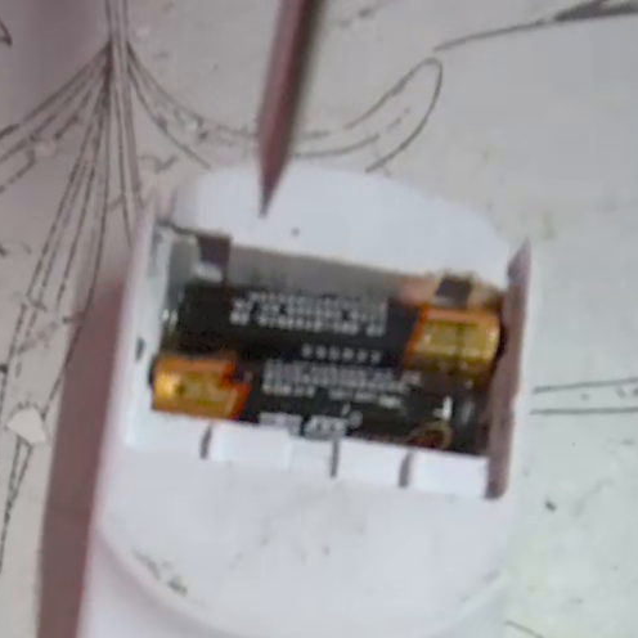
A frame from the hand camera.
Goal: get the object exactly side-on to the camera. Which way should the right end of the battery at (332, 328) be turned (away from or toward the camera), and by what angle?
Turn it toward the camera by 5°.

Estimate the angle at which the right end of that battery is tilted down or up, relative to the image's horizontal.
Down by 6°.

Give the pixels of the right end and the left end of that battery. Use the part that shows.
(500, 345) and (171, 311)

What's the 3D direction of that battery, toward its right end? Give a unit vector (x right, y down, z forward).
(0.99, 0.12, 0.07)

